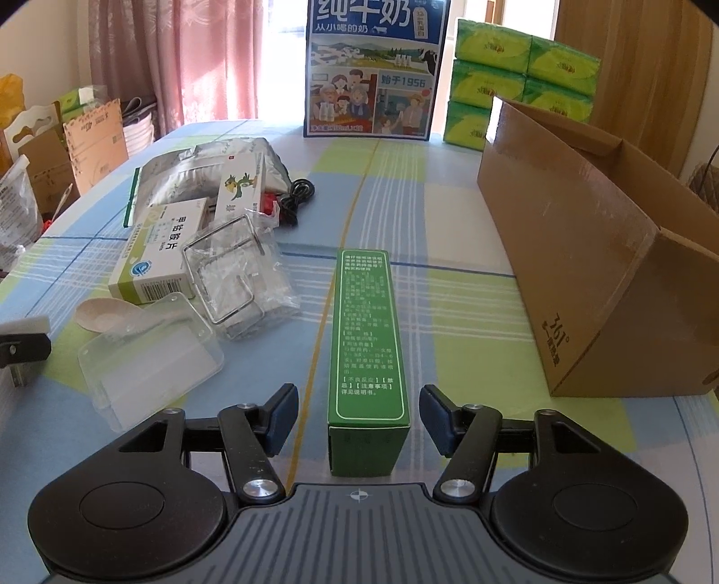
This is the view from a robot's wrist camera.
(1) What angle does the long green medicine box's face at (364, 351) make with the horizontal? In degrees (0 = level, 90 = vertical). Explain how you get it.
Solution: Normal (right, down, forward): [0.04, -0.77, -0.64]
Up: [0.08, -0.74, -0.67]
Result: 3°
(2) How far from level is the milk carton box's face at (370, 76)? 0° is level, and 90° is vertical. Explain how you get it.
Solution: Normal (right, down, forward): [0.14, 0.67, -0.72]
Up: [0.08, -0.74, -0.67]
Result: 90°
